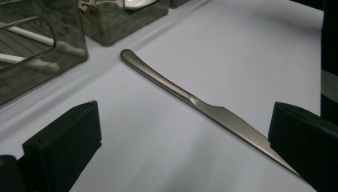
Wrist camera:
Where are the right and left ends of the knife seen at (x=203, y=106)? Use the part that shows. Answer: (x=308, y=171) and (x=119, y=54)
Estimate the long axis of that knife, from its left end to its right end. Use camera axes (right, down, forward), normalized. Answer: [0.81, 0.52, -0.28]
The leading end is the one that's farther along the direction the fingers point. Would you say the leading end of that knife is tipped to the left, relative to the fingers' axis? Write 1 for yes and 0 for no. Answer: 1
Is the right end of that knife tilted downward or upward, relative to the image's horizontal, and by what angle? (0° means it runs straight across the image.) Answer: 32° down
